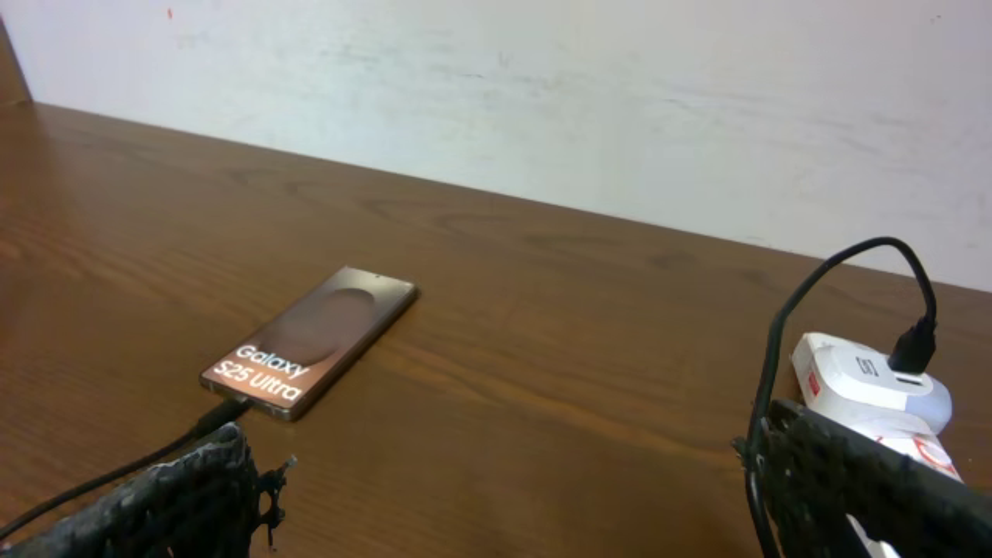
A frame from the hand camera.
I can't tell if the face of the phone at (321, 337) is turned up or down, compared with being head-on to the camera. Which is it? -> Up.
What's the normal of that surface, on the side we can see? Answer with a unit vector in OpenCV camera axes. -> [0.06, -0.85, -0.52]
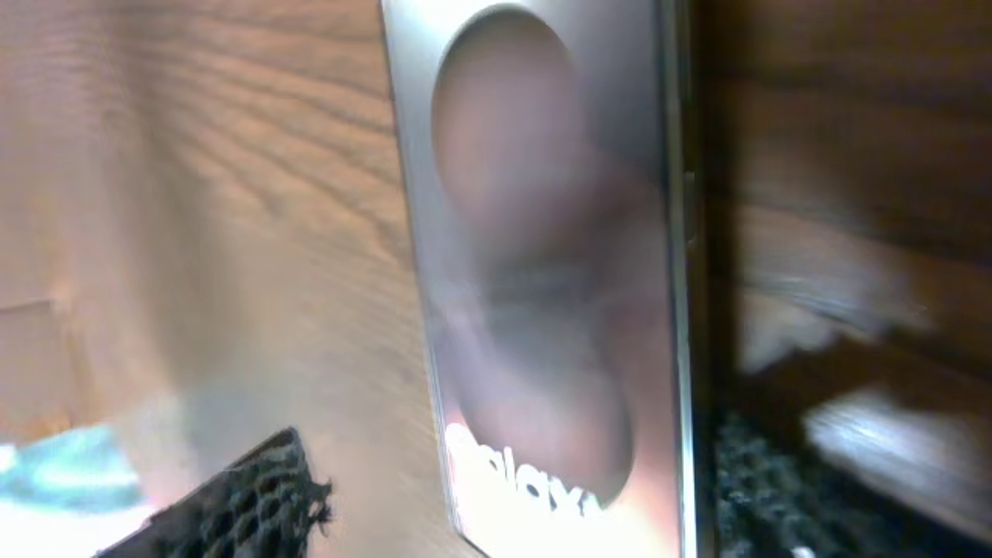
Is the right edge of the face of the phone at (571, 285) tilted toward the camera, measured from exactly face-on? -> Yes.
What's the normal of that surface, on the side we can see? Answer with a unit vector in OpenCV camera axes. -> [-0.68, 0.24, -0.70]
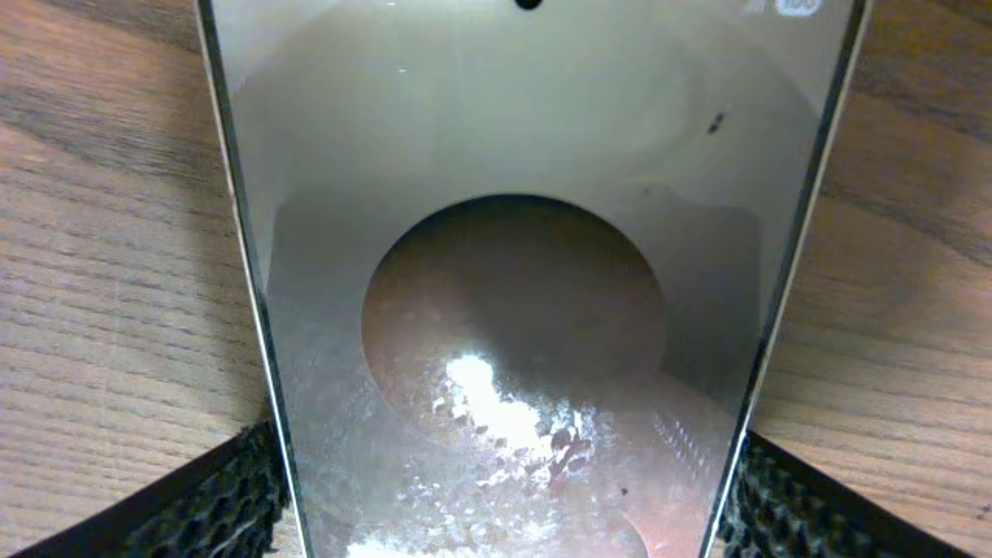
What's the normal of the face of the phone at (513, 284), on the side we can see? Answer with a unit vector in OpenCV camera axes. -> [-0.01, 0.42, -0.91]
